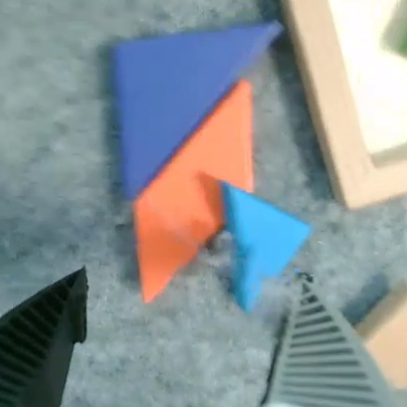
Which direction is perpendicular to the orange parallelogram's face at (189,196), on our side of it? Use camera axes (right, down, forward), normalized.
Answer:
[0.08, 0.21, -0.97]
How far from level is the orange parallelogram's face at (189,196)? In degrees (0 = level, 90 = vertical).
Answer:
2°
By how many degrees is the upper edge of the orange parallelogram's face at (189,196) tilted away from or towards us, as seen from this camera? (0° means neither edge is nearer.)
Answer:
12° towards
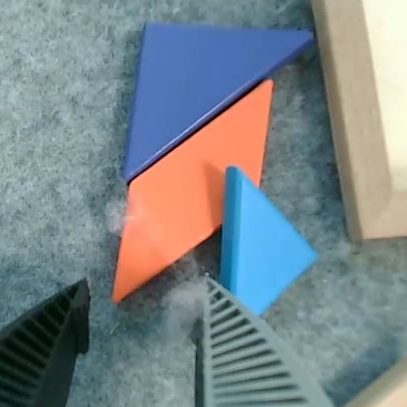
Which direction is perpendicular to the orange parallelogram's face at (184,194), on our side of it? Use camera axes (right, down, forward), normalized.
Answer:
[0.06, -0.11, -0.99]
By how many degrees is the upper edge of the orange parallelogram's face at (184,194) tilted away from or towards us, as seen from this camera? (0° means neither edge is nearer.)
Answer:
7° away
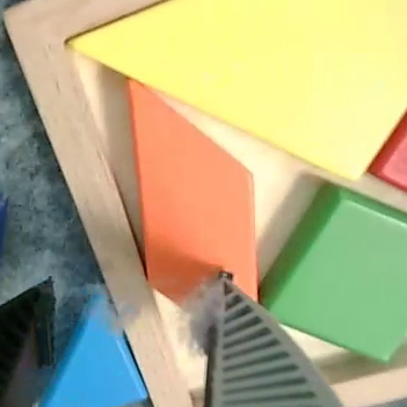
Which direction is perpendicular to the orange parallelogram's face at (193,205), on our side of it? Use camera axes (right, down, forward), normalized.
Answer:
[0.18, 0.31, -0.93]
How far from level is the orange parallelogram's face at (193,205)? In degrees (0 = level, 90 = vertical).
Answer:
1°
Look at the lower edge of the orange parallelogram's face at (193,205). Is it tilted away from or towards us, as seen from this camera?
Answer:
away
